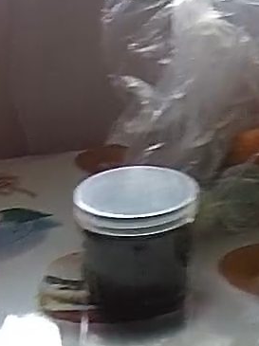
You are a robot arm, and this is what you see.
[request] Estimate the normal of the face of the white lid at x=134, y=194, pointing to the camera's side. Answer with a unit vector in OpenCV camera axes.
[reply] (-0.02, -0.90, -0.43)
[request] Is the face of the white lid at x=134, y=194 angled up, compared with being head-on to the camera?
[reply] yep
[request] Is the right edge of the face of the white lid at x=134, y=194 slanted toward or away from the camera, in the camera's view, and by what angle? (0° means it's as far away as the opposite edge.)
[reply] 2° toward the camera
